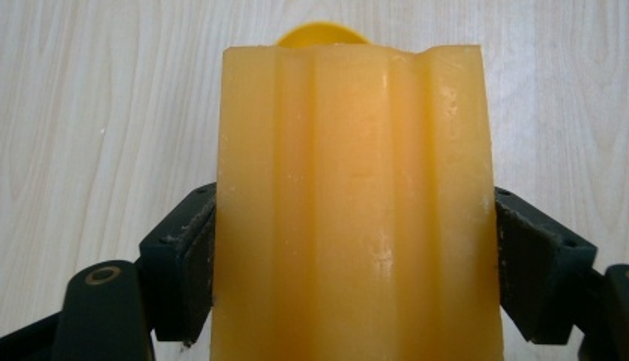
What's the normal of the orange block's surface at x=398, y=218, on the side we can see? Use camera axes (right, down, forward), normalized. (0.06, -0.08, -0.99)
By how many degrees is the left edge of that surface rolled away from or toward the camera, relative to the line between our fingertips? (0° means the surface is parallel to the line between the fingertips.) toward by 4°
